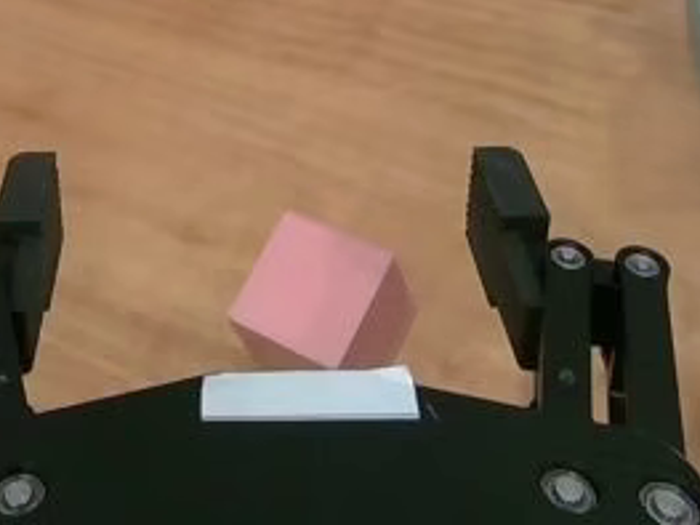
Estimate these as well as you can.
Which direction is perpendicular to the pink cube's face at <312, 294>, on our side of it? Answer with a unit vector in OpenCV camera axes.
[-0.19, -0.44, -0.88]
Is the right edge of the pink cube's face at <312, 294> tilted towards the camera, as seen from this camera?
Yep
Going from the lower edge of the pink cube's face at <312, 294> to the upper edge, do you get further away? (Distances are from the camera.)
Yep
